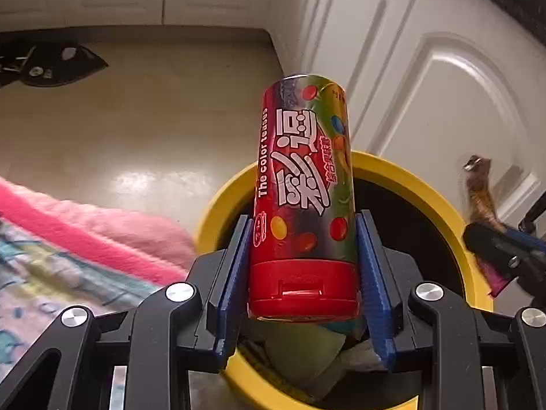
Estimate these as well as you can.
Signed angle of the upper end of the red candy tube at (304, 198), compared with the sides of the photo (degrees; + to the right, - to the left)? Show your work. Ends: upper (307, 75); lower (301, 320)
Result: 2
